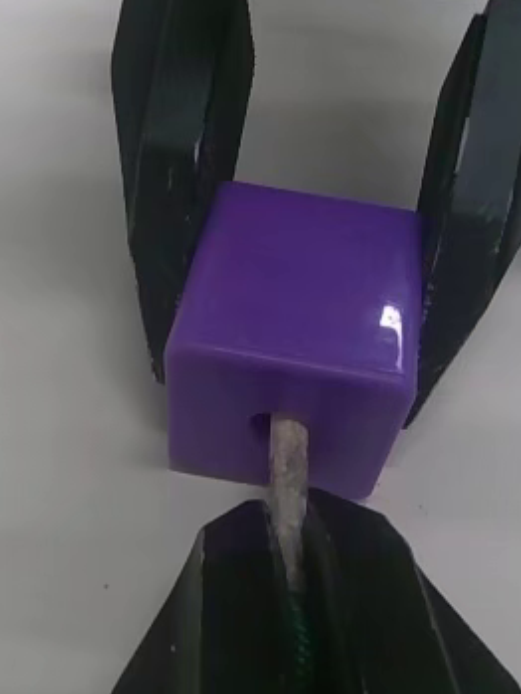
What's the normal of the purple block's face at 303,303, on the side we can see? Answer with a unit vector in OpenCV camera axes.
[0.05, -0.63, -0.78]
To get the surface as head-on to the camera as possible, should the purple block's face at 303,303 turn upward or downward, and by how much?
turn it downward by 42 degrees
